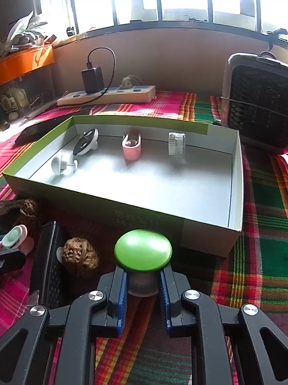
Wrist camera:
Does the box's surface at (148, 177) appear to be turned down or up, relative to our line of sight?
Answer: up
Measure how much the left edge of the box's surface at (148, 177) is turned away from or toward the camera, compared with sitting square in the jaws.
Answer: 5° away from the camera
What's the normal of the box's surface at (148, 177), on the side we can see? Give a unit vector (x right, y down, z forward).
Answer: (-0.07, -0.70, -0.71)
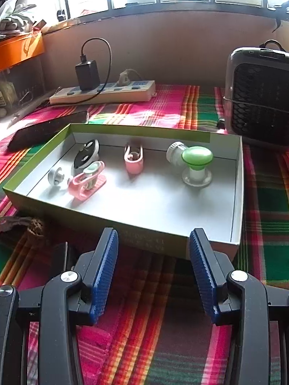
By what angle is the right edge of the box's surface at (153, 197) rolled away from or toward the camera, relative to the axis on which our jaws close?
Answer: 6° toward the camera
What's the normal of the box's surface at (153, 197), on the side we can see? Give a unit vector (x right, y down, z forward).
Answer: (-0.12, -0.69, -0.71)
